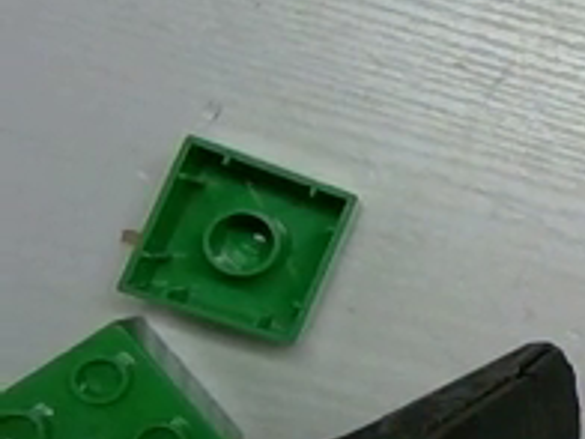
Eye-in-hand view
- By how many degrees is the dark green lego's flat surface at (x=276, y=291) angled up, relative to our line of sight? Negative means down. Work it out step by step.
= Normal (right, down, forward): [-0.19, -0.10, -0.98]
Result: 3
